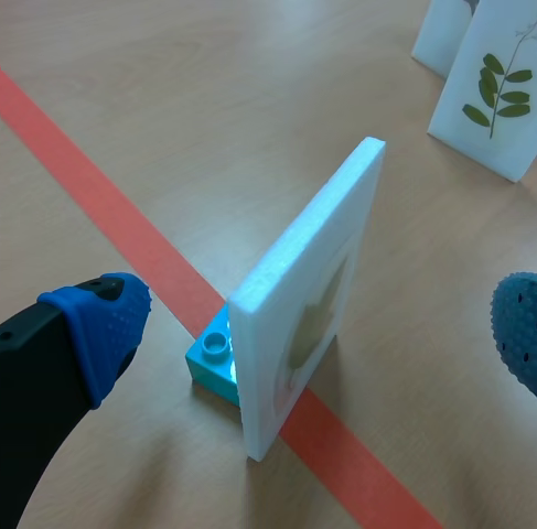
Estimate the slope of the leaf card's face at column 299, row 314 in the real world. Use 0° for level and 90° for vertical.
84 degrees
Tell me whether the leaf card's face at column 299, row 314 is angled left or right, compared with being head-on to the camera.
right
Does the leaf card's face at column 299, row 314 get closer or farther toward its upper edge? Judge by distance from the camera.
closer
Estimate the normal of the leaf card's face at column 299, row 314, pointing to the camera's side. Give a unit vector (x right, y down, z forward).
[0.85, 0.41, -0.34]
